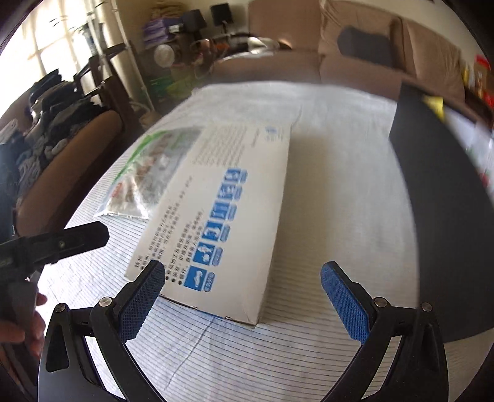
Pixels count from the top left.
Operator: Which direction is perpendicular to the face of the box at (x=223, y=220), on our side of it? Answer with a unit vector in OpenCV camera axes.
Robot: (-0.06, -0.59, -0.80)
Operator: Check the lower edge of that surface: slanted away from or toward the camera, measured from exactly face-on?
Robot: Toward.
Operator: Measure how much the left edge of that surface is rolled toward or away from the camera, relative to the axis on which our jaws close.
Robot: Away by 5 degrees.
